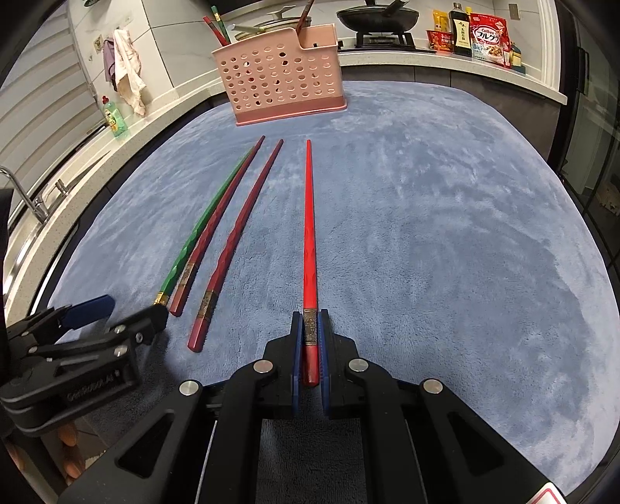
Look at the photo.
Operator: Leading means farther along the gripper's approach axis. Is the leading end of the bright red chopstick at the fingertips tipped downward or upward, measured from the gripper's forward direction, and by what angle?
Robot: upward by 37°
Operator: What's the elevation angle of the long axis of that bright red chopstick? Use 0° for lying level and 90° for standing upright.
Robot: 1°
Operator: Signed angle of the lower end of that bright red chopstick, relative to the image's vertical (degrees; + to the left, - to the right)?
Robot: -1
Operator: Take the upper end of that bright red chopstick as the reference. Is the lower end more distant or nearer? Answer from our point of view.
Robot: nearer
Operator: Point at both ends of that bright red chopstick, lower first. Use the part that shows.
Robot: (311, 386) and (308, 140)
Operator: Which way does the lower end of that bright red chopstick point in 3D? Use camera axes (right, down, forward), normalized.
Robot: (0.01, 0.76, -0.64)
